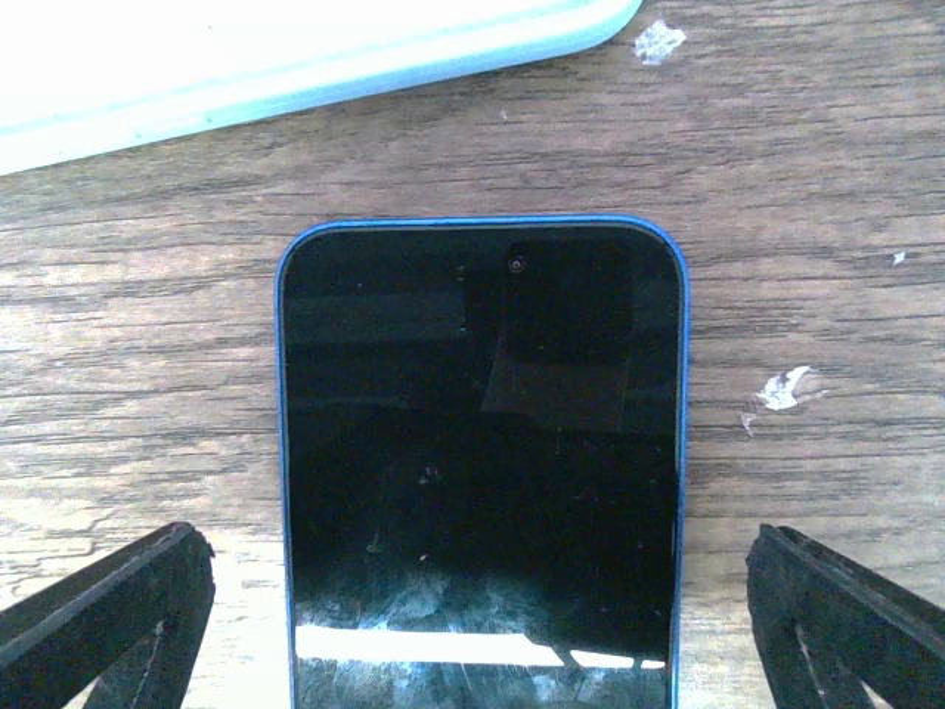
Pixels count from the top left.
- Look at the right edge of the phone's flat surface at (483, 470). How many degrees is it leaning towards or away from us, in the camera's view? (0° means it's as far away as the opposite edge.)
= towards by 4°
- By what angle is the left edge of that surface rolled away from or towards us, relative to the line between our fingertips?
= away by 5°
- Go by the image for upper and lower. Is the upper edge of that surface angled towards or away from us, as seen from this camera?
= towards
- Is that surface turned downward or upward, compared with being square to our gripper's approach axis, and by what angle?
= up by 20°
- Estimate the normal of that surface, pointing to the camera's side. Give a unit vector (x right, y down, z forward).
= [-0.09, 0.08, -0.99]
